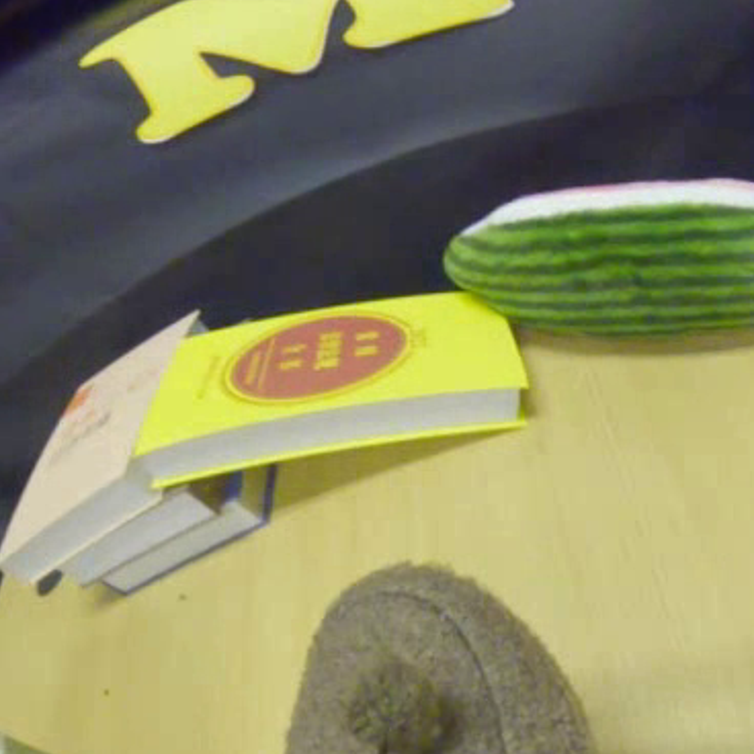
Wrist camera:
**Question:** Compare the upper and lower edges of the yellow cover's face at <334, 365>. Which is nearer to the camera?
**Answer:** the lower edge

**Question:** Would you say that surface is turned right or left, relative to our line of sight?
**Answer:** left

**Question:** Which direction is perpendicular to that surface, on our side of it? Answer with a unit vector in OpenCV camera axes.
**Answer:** (-0.12, -0.83, -0.55)

